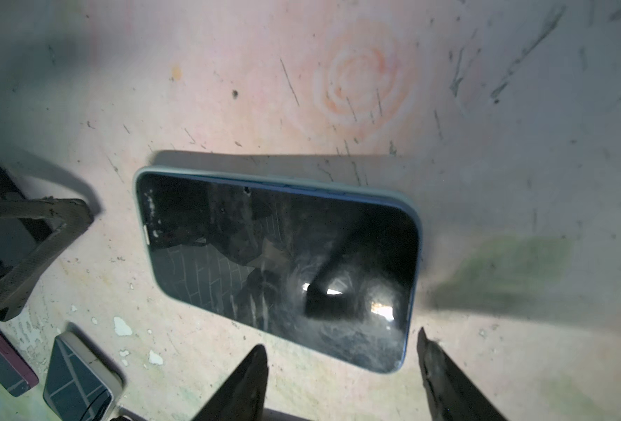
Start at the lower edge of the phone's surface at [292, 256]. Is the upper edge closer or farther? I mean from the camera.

Closer.

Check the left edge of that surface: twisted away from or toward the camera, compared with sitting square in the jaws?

Away from the camera.

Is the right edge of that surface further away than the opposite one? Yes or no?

No.

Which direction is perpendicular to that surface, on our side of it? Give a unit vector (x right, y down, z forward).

(-0.42, 0.25, -0.87)

